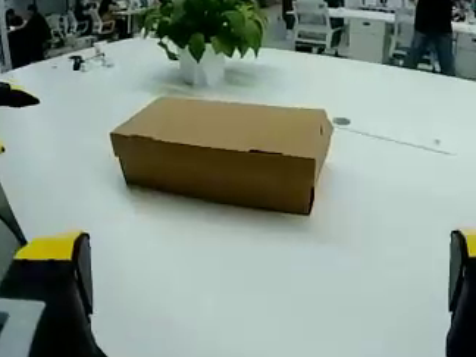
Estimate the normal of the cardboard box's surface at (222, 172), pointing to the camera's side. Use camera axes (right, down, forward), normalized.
[-0.30, 0.58, -0.76]
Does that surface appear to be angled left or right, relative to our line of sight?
left
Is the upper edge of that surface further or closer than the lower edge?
closer
